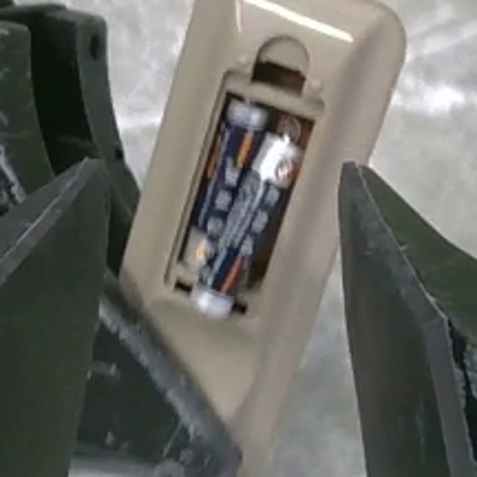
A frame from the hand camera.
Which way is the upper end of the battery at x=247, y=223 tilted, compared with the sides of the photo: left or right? right
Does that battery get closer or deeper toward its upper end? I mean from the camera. closer
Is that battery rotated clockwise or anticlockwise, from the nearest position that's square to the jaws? clockwise
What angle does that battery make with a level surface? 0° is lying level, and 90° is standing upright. 28 degrees
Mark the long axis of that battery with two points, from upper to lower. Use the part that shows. x=291, y=136 and x=202, y=312
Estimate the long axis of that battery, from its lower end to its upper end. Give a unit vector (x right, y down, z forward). (0.42, -0.82, -0.39)
